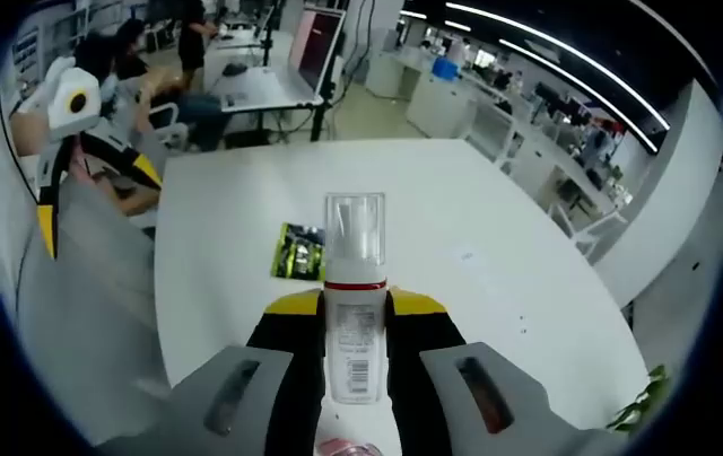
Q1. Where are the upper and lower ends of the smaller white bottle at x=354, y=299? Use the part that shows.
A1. x=355, y=193 and x=353, y=403

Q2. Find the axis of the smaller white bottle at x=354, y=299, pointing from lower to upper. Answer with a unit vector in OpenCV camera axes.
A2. x=0.01, y=-0.99, z=-0.11

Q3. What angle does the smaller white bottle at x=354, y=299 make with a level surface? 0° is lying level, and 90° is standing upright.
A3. 46°

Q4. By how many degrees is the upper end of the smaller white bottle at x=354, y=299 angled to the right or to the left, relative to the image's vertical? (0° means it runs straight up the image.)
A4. To the right by 1°

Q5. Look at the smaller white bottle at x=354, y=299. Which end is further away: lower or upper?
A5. The lower end

